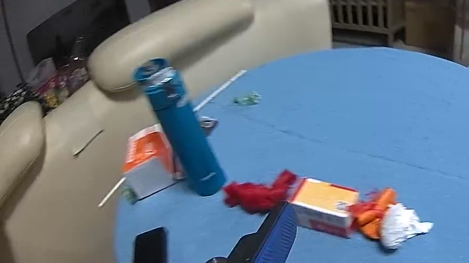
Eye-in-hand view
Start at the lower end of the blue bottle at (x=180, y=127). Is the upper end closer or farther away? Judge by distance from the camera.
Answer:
closer
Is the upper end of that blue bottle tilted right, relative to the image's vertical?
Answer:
no
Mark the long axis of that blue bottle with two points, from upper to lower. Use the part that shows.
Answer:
(x=154, y=58) and (x=214, y=193)
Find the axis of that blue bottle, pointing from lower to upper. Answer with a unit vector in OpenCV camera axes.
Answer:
(-0.32, -0.80, -0.51)
